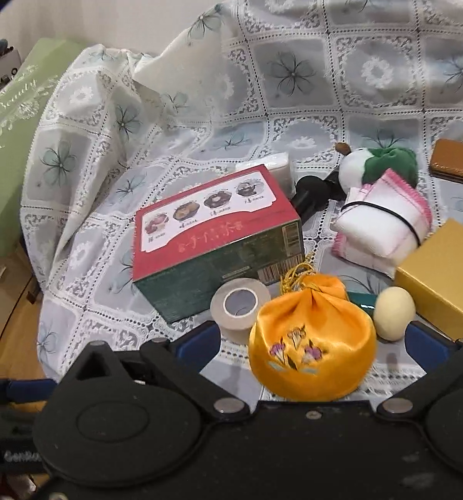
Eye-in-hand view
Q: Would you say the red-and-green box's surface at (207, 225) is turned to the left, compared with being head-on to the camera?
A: Yes.
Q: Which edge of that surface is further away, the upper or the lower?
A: The upper edge.
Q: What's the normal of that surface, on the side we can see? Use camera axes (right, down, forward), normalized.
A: (-0.27, -0.66, -0.70)
